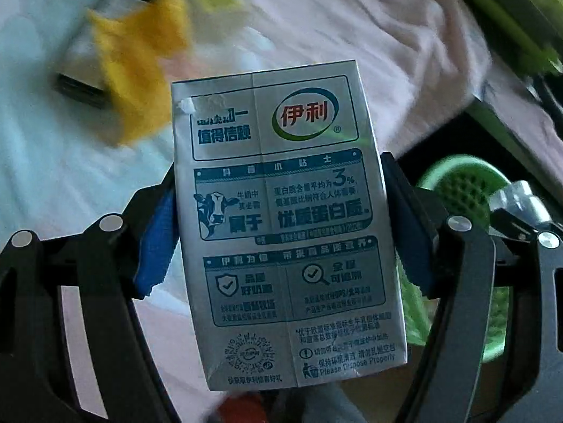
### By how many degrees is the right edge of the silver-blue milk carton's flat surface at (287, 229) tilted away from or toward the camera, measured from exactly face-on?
0°.

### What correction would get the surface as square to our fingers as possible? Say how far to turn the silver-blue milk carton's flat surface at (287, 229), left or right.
Turn it right by 1°.

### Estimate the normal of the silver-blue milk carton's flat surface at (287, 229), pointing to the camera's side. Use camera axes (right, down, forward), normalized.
x=-0.01, y=-0.01, z=-1.00

